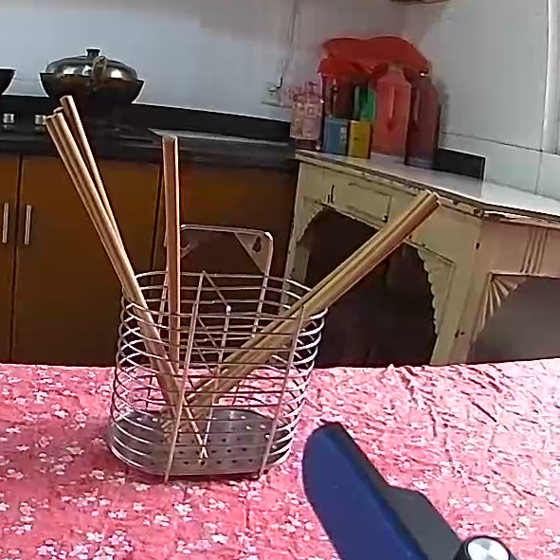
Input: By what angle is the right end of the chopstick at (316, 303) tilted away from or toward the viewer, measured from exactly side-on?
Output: toward by 7°
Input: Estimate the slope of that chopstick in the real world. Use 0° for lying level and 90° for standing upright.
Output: 51°
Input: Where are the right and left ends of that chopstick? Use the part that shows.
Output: (435, 195) and (189, 404)
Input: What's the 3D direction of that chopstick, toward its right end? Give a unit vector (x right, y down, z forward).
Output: (0.76, -0.64, -0.14)
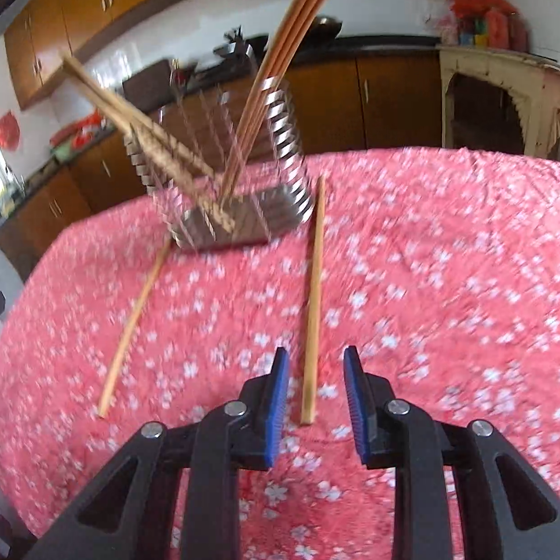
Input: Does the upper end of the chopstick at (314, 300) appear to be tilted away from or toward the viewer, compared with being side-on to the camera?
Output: away
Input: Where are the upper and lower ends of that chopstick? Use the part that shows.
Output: (322, 176) and (307, 424)
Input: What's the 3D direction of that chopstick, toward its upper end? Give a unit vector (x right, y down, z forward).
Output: (0.13, -0.74, 0.66)
